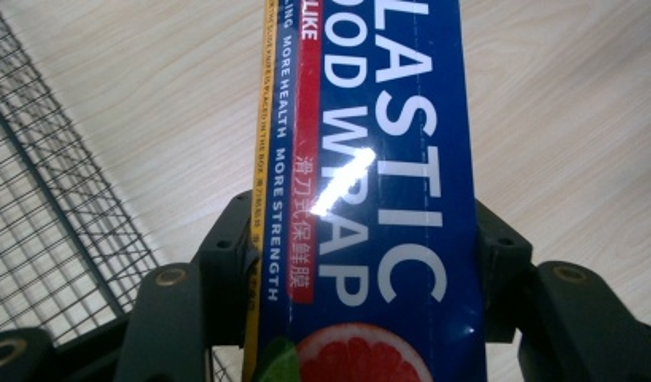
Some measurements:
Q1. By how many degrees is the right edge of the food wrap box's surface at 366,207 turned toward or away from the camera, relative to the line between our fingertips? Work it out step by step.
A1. Normal (right, down, forward): (0.09, -0.26, -0.96)
Line between the fingertips: (1.00, 0.01, 0.02)
Result: Away by 4 degrees

